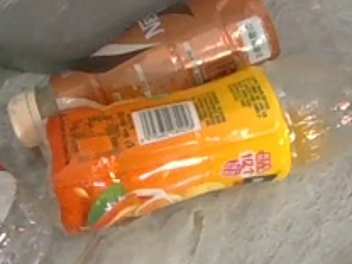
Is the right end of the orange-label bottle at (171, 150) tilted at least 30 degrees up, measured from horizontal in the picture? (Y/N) N
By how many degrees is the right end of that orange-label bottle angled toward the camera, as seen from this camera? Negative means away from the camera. -7
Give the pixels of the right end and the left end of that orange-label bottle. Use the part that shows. (285, 118) and (52, 182)
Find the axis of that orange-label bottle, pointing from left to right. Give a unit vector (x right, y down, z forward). x=0.96, y=-0.24, z=0.13
